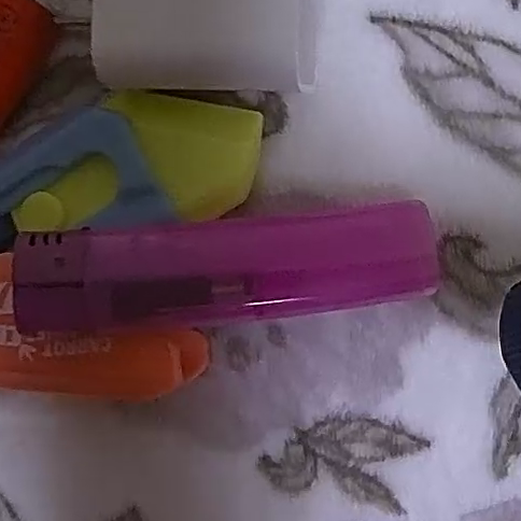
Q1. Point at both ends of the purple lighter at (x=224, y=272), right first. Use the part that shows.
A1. (x=436, y=246) and (x=11, y=285)

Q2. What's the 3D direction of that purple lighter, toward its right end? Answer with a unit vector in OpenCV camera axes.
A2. (0.99, -0.10, 0.09)

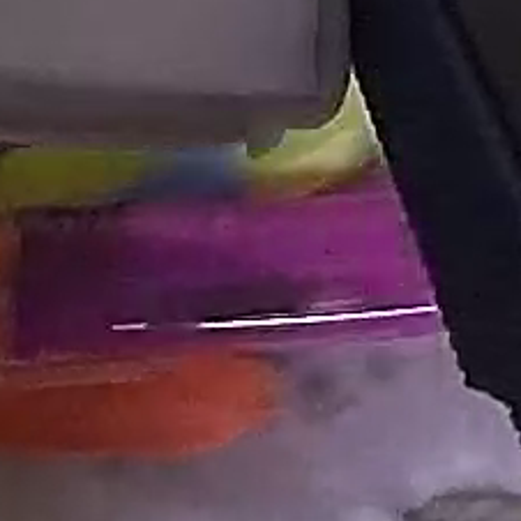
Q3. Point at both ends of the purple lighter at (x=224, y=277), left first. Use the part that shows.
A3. (x=12, y=283) and (x=436, y=259)

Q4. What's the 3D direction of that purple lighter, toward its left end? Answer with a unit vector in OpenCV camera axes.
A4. (-0.99, 0.05, -0.11)

